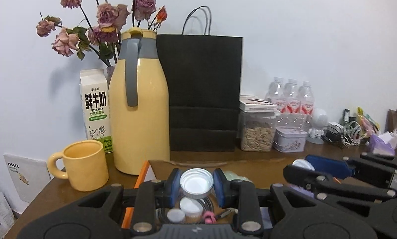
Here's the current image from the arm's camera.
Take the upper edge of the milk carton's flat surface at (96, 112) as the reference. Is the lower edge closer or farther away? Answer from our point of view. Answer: farther away
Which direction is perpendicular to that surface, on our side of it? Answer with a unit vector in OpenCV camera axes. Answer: x=0.59, y=0.21, z=-0.78
